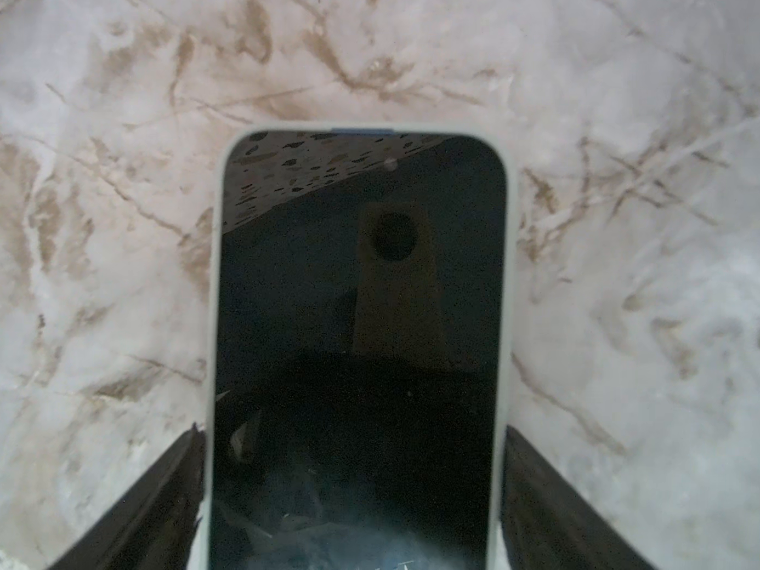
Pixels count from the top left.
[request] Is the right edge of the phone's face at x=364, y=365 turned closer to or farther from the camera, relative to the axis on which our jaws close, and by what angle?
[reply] closer to the camera by 7 degrees
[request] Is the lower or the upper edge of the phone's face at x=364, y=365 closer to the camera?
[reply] the upper edge
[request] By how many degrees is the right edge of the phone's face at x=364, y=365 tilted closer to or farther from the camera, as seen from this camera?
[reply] closer to the camera by 4 degrees
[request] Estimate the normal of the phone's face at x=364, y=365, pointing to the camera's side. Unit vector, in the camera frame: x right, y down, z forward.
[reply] x=-0.02, y=0.13, z=-0.99
